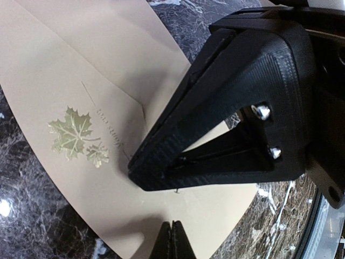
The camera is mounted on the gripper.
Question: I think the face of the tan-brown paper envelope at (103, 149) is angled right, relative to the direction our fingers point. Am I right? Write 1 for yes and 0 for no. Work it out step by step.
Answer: Normal (right, down, forward): [0.50, -0.16, -0.85]
Fingers: [-0.02, -0.40, 0.92]
Result: 1

